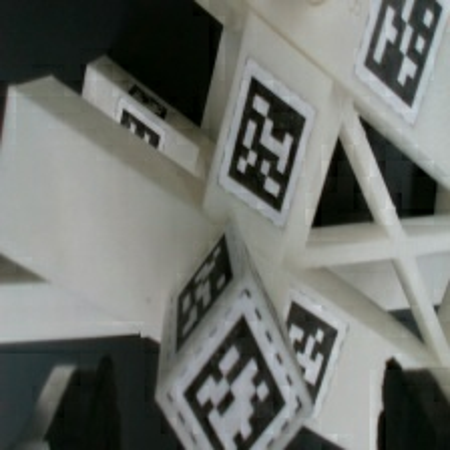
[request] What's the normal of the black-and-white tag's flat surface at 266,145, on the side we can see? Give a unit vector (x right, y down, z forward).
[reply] (0.09, 0.30, -0.95)
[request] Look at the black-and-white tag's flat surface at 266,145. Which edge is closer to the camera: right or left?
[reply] Left
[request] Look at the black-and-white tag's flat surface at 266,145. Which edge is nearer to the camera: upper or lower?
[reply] Upper
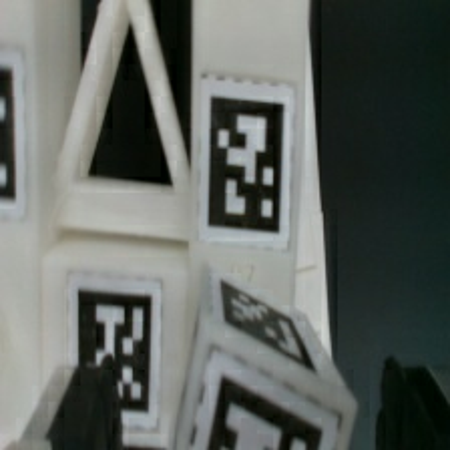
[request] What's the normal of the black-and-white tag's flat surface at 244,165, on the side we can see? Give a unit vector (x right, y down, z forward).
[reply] (0.04, 0.17, -0.98)
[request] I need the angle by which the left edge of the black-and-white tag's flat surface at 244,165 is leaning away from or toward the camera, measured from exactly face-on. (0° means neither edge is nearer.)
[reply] Toward by 6 degrees
